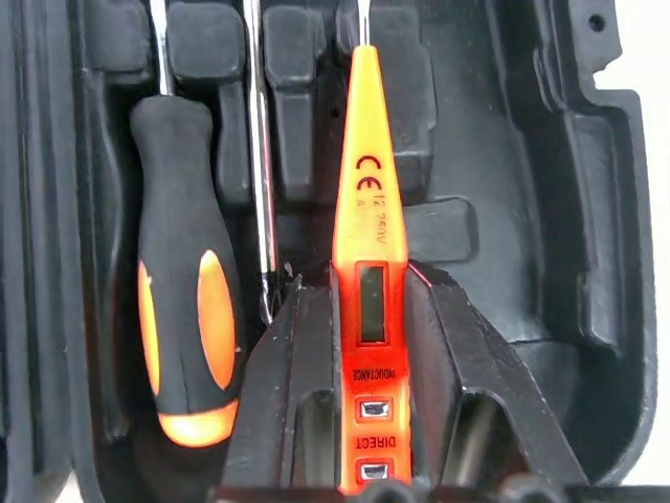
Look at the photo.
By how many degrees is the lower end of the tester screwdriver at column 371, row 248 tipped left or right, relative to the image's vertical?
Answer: Right by 2 deg.
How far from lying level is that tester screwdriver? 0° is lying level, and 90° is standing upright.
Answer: 4 deg.
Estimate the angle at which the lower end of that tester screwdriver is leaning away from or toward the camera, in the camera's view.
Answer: Toward by 4 deg.
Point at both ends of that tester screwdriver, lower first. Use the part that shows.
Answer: column 379, row 493 and column 363, row 0
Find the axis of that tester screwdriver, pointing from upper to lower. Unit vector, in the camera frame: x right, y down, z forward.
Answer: x=0.03, y=1.00, z=-0.04
